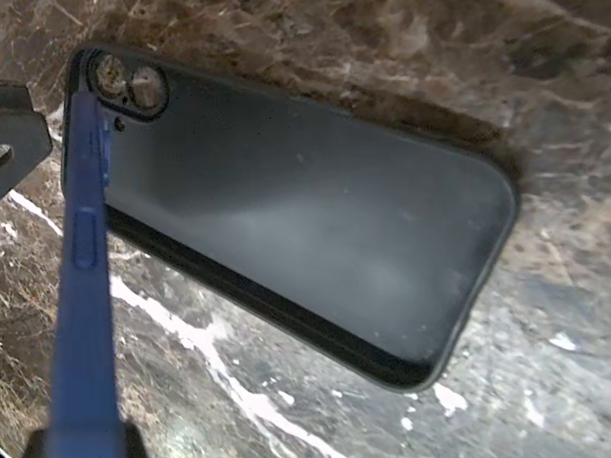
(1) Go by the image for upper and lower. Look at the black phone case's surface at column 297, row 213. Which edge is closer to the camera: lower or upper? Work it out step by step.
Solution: Normal (right, down, forward): x=-0.32, y=0.32, z=-0.89
Result: upper
